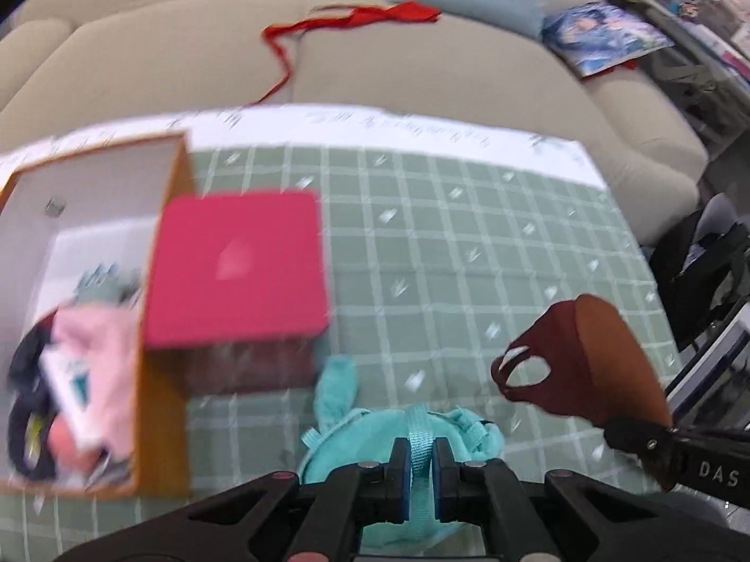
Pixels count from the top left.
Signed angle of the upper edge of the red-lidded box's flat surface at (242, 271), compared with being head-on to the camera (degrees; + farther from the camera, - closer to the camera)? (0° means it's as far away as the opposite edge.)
33

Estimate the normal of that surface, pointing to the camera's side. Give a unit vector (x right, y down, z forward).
x=0.19, y=-0.52, z=-0.84

